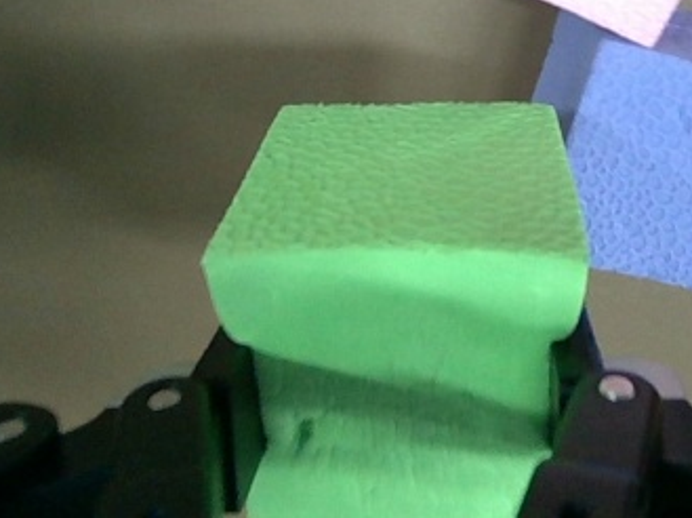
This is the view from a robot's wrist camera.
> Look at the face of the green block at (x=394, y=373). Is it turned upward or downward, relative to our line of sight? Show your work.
Normal (right, down, forward): x=-0.15, y=0.56, z=-0.81
Result: down
